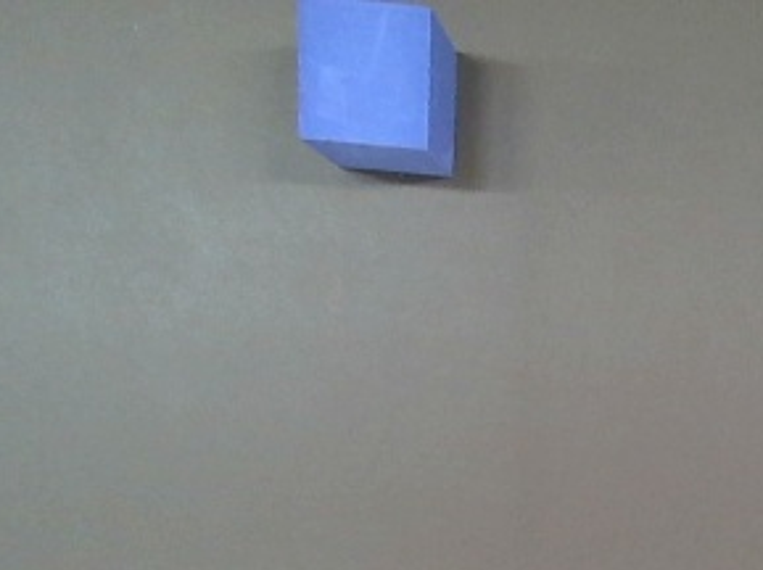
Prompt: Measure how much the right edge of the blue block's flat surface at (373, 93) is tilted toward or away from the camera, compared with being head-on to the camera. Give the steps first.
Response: Normal (right, down, forward): [-0.26, -0.08, -0.96]
Result: Toward the camera by 15°

